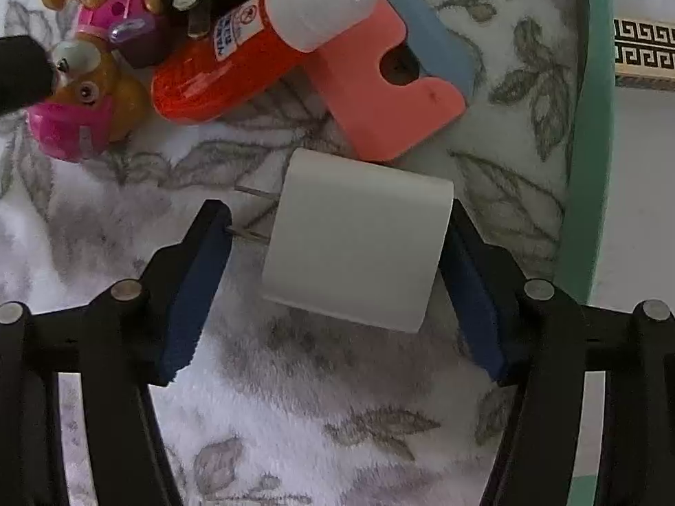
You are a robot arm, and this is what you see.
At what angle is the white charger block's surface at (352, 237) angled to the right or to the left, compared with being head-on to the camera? 5 deg left
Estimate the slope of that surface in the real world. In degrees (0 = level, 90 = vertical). 1 deg
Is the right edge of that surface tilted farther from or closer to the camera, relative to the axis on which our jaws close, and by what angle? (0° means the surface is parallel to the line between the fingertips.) 8 deg closer
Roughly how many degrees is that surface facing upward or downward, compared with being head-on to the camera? 6 deg down
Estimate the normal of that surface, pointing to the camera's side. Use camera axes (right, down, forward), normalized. [-0.12, 0.13, -0.98]
